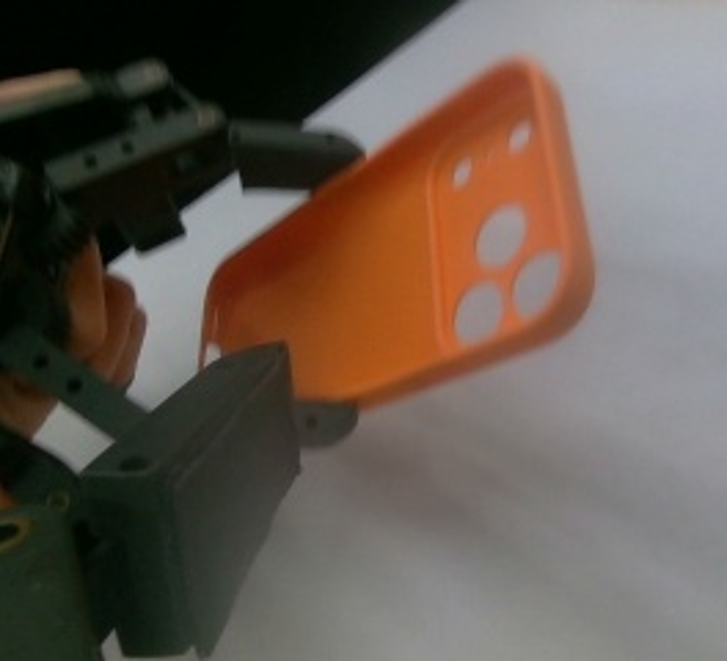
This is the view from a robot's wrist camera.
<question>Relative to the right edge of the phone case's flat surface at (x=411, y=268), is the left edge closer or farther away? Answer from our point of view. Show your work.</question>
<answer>Normal (right, down, forward): x=-0.75, y=-0.25, z=-0.61
Result: farther away</answer>
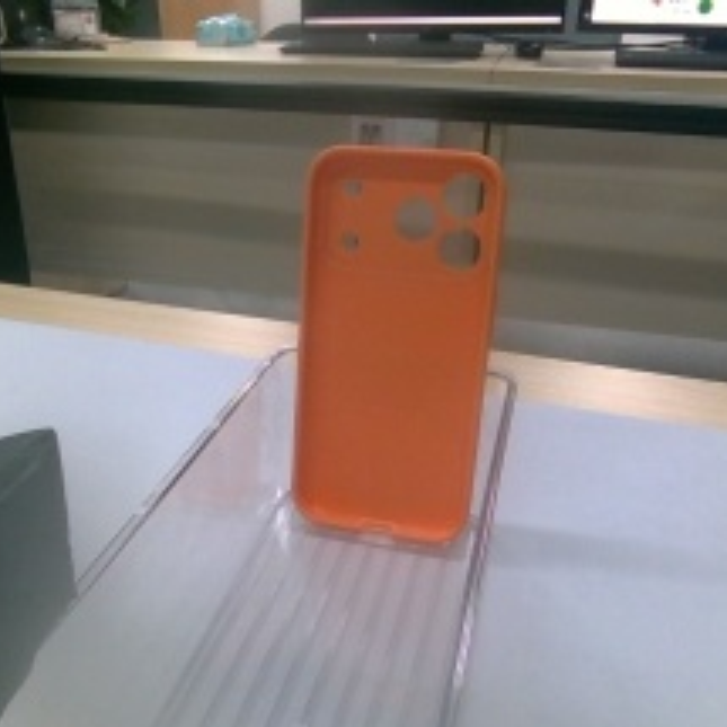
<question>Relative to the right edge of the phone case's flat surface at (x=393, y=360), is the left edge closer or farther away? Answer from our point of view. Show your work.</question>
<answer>Normal (right, down, forward): x=-0.22, y=0.18, z=-0.96
Result: farther away</answer>
